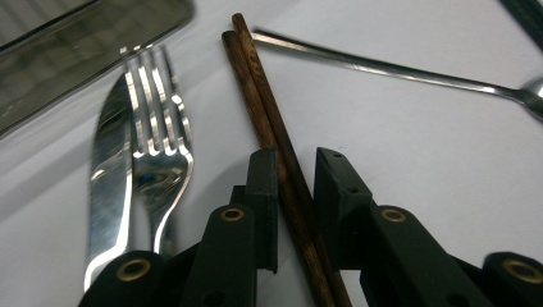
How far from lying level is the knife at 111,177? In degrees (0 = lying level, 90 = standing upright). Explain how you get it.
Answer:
Ends: lower 103,287; upper 119,75
Axis, upper to lower (right, down, forward): [0.12, 0.94, -0.33]
Up: [0.05, -0.32, -0.94]
Result: 1°
